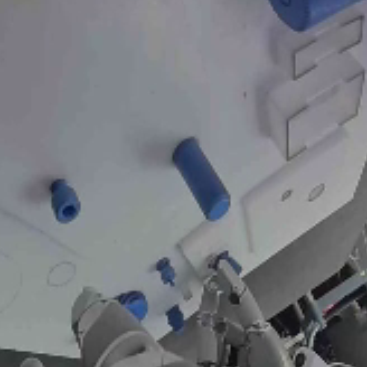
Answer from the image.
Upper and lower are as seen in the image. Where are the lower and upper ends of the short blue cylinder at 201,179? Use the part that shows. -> 222,215 and 179,144
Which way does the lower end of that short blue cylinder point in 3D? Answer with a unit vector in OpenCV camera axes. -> [0.49, 0.70, -0.52]
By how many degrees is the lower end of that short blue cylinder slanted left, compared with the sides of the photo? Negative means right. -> -31
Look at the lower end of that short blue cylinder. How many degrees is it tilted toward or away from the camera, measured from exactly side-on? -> 30 degrees toward
